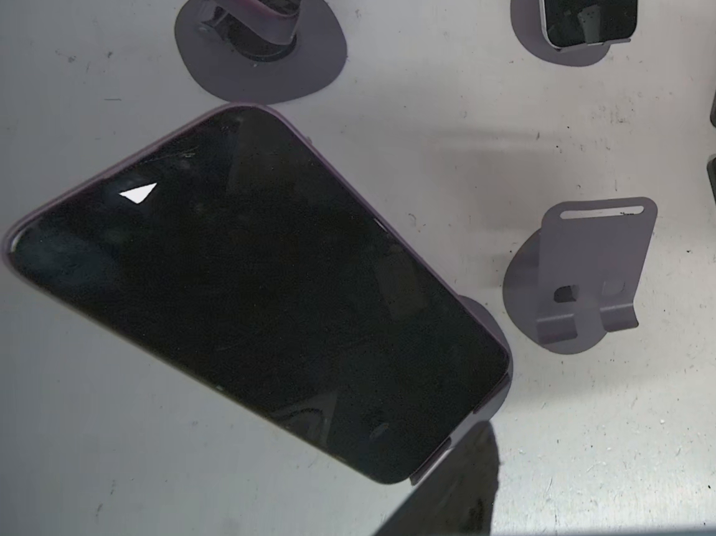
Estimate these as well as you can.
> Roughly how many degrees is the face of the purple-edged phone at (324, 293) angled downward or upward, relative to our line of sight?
Down by 24 deg.
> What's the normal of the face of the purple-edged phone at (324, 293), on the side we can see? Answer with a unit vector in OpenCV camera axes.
(0.15, 0.36, -0.92)
